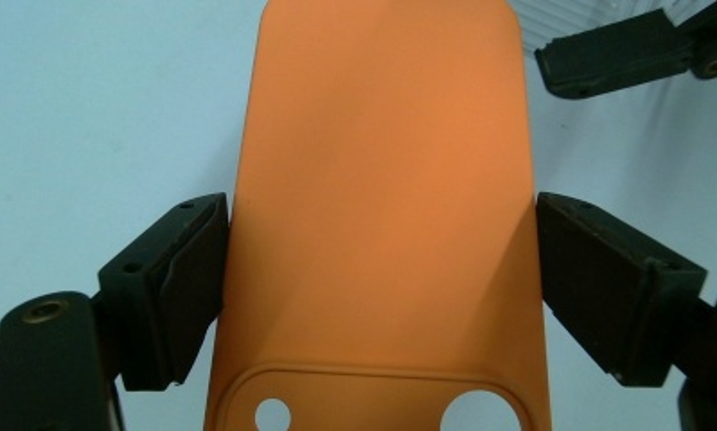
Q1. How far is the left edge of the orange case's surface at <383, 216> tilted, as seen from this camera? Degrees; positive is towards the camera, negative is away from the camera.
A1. 4

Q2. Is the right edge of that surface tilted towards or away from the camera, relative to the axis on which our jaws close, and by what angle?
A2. 0 deg

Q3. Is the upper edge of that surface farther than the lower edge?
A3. yes

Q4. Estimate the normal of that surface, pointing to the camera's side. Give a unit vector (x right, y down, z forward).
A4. [0.00, -0.26, -0.97]

